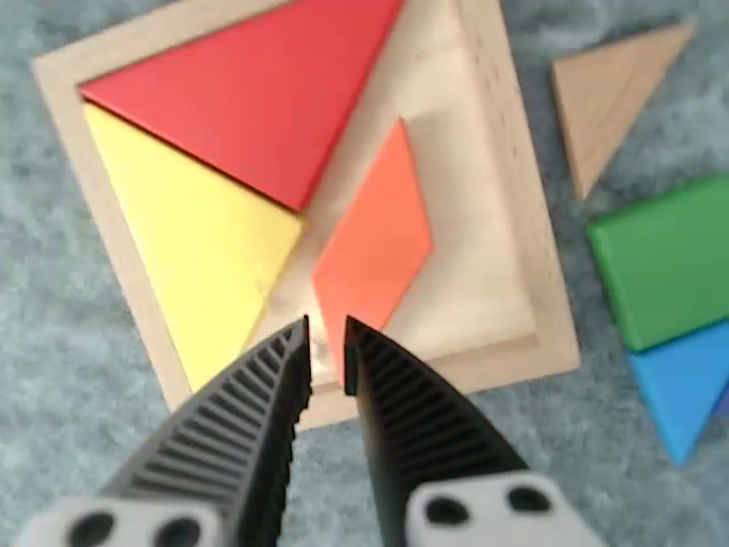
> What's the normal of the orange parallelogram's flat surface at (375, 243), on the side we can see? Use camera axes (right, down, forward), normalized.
x=-0.16, y=0.21, z=-0.96
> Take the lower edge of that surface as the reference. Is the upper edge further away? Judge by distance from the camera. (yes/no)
No.
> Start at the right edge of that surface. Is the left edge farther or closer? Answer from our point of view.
Farther.
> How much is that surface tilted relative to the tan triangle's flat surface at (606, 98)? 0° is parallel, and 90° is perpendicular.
4°.
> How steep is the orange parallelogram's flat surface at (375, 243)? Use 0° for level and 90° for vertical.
3°.
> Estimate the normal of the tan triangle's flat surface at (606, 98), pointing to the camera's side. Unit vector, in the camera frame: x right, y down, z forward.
x=-0.12, y=0.16, z=-0.98
